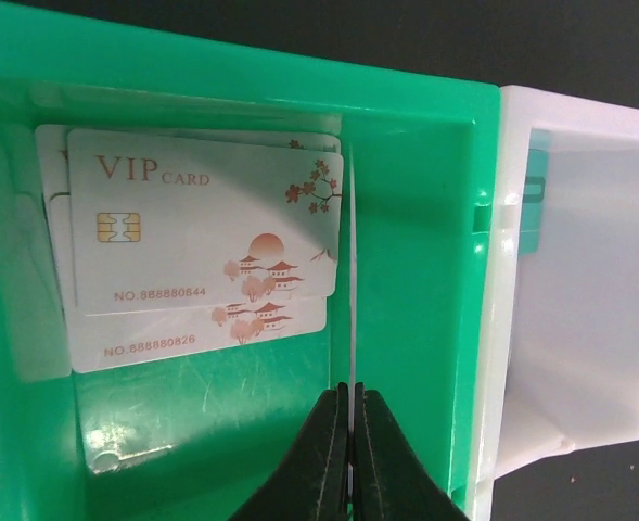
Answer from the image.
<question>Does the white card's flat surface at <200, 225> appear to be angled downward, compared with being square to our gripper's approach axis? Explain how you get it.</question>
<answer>Normal (right, down, forward): (0.41, 0.21, -0.89)
Fingers: (0.07, -0.42, 0.90)
Result: No</answer>
